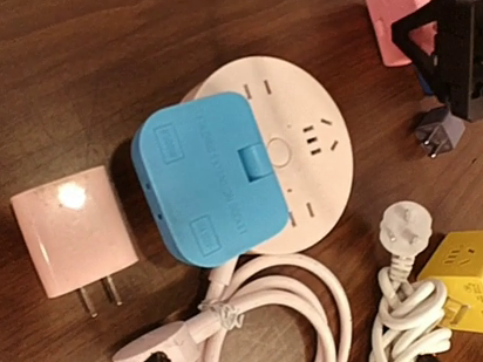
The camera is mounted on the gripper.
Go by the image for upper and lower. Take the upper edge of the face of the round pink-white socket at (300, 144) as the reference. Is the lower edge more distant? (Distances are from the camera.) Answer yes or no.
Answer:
No.
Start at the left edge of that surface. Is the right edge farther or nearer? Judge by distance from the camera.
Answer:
Farther.
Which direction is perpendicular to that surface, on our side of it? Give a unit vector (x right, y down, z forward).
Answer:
x=0.48, y=-0.12, z=-0.87
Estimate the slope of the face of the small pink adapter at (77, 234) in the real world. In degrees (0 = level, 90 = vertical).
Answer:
0 degrees.
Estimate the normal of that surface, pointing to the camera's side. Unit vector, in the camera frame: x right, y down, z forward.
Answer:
x=0.49, y=-0.12, z=-0.87
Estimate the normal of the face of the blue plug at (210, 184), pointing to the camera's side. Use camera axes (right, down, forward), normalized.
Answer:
x=0.48, y=-0.14, z=-0.87
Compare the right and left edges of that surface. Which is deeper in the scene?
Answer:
Right.
